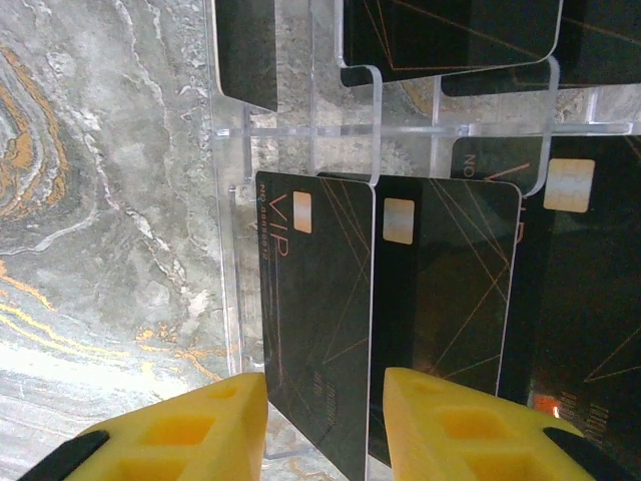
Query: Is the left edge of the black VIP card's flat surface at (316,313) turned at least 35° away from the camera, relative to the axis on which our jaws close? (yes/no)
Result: yes
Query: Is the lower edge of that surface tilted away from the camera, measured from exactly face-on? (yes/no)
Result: yes
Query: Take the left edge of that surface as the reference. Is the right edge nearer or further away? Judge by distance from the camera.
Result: nearer
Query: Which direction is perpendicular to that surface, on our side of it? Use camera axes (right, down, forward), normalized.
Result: [-0.80, 0.15, -0.58]
